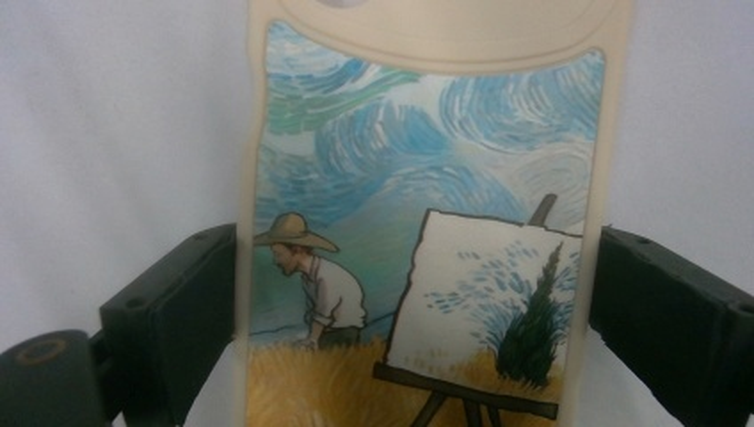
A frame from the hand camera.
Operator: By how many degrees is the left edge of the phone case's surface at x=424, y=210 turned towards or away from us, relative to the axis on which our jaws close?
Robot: Towards by 1 degree.
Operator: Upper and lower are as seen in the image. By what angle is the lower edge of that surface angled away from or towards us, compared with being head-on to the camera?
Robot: Away by 3 degrees.
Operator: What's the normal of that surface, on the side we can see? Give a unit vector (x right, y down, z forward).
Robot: (0.03, 0.05, -1.00)
